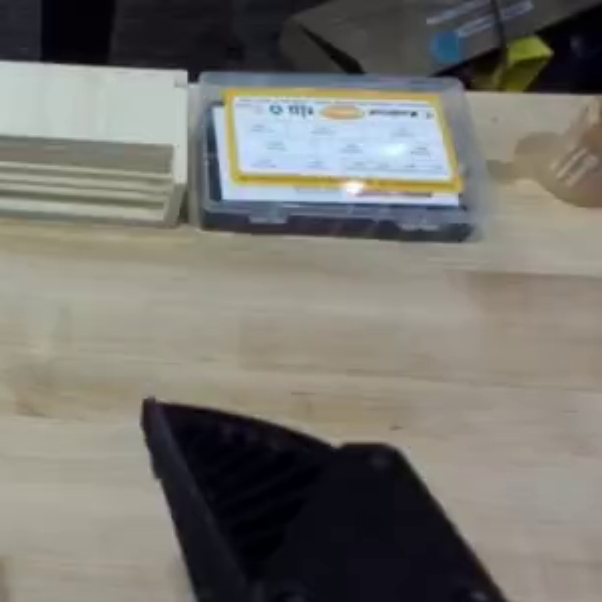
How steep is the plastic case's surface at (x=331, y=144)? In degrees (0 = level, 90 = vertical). 1 degree
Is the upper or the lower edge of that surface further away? upper
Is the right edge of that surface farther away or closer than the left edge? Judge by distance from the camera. farther away
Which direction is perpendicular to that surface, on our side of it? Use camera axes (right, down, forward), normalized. (0.30, -0.50, -0.81)
